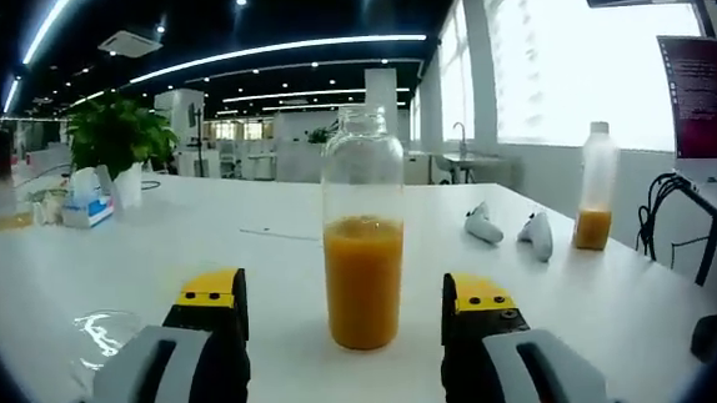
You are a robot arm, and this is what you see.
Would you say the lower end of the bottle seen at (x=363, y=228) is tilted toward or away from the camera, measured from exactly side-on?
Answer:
away
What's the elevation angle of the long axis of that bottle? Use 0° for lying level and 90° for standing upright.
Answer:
86°
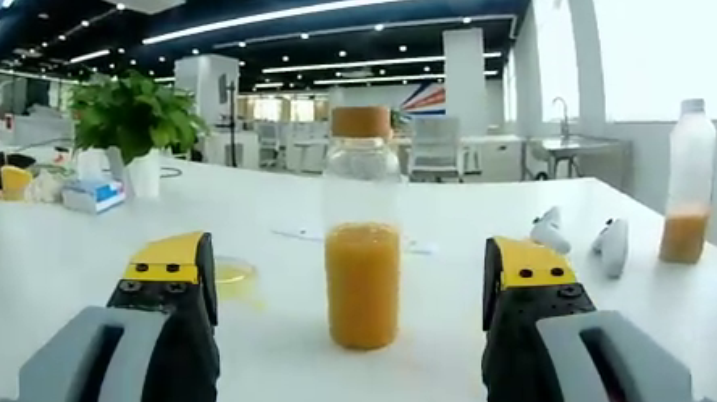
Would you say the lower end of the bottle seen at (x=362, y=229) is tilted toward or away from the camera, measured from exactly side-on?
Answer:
away
